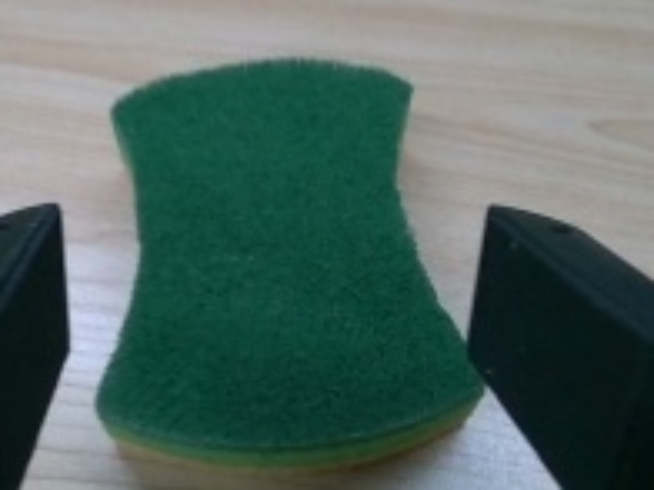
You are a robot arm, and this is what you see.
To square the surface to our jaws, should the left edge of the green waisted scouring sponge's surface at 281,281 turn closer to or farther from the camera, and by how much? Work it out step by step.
Normal (right, down, forward): (0.05, -0.51, -0.86)
Line between the fingertips: (0.99, 0.00, 0.16)
Result: turn it closer to the camera by 5°

